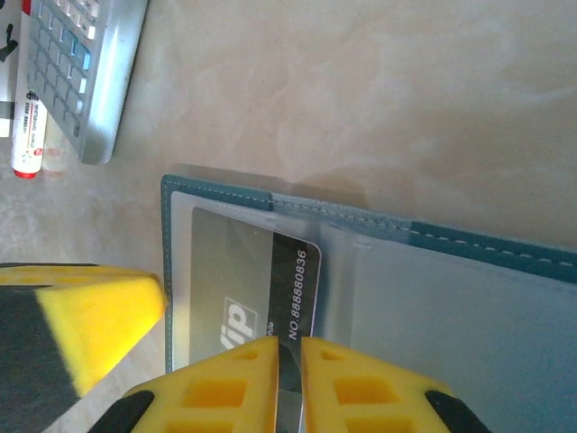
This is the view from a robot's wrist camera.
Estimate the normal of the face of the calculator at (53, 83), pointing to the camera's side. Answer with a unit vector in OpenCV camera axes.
[-0.60, 0.14, -0.79]
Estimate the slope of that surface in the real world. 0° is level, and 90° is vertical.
2°
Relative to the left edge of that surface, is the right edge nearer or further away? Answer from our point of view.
nearer
